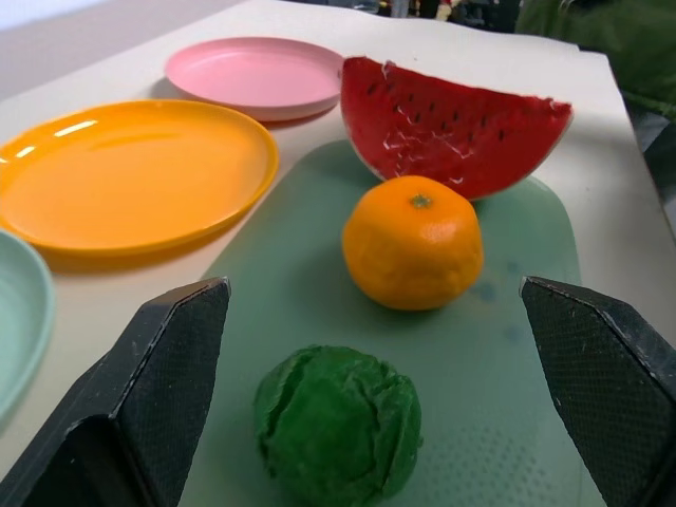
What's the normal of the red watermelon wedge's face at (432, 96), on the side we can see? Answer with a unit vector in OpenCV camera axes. x=-0.38, y=0.26, z=-0.89
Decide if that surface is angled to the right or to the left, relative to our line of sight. left
